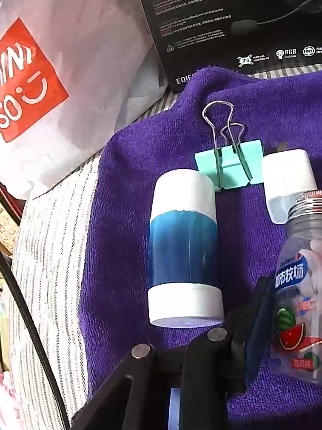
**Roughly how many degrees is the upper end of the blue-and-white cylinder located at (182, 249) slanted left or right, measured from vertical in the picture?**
left by 1°

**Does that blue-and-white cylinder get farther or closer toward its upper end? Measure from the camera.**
farther

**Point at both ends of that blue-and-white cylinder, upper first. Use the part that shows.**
(184, 169) and (189, 328)

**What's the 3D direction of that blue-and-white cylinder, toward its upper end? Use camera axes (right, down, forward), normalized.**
(0.06, -0.85, 0.52)

